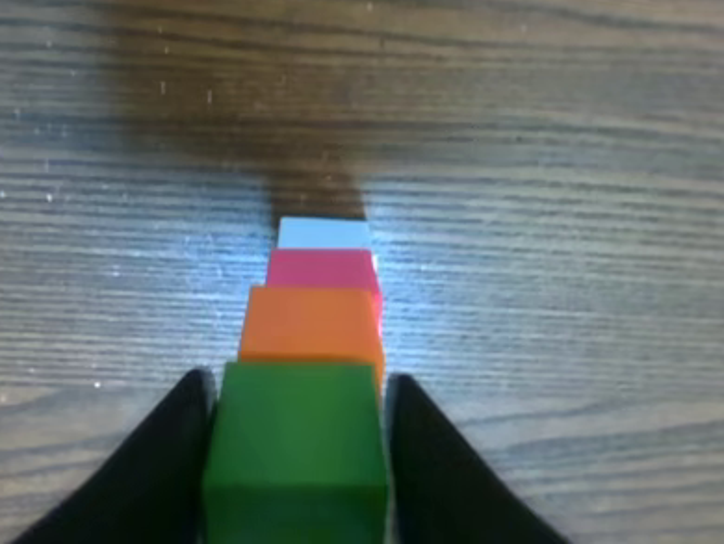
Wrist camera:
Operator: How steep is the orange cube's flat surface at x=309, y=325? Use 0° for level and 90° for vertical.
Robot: 85 degrees
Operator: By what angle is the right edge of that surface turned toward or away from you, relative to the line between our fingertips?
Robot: toward by 1 degree
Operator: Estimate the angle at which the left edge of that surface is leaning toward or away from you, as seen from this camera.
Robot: toward by 1 degree
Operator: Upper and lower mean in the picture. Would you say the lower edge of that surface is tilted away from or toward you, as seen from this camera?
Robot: toward
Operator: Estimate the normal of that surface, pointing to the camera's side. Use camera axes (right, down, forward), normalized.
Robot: (0.05, -0.87, -0.48)
